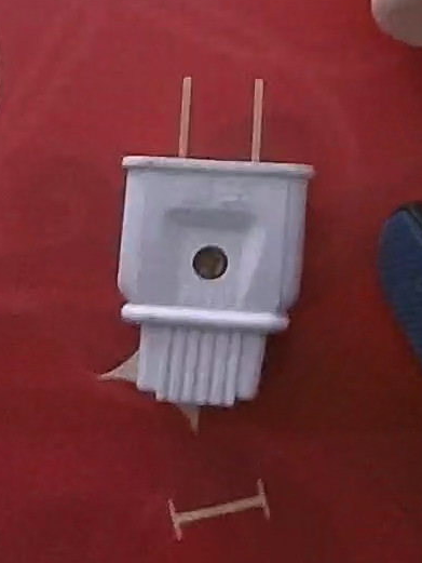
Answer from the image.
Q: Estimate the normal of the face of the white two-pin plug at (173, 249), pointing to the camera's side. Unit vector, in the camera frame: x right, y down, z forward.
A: (-0.04, 0.10, -0.99)
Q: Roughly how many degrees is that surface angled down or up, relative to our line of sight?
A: 3° down
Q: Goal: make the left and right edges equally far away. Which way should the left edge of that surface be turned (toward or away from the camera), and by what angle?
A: Turn it 6° toward the camera
